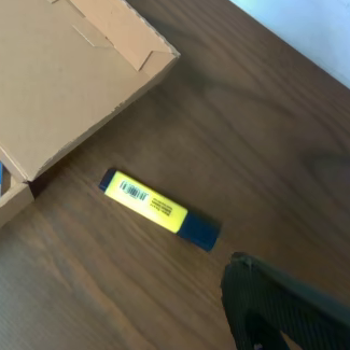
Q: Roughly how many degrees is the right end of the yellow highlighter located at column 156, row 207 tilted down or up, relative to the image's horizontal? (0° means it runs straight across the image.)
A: 29 degrees down
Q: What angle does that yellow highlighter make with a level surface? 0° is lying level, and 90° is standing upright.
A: 1 degree
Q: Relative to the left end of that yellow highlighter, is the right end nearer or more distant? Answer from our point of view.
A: More distant
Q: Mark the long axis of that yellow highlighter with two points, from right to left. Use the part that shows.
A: column 216, row 240 and column 103, row 178
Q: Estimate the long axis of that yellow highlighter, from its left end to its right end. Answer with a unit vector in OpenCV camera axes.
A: [0.86, 0.48, 0.17]
